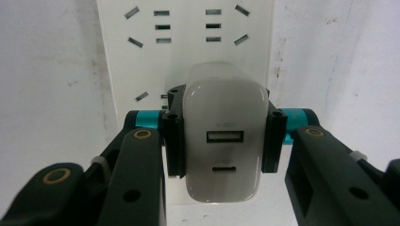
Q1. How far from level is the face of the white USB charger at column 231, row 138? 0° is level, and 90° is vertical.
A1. 2 degrees.

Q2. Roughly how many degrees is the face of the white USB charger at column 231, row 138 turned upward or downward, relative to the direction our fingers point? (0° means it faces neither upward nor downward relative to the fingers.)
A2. 0 degrees.

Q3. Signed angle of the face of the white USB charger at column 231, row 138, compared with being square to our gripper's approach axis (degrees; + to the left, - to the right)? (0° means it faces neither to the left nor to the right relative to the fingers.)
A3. 0

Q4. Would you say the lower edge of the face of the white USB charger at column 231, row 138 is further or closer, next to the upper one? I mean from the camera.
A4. Further.

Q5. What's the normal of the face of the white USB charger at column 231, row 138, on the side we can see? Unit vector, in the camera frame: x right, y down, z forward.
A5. x=0.00, y=0.31, z=-0.95

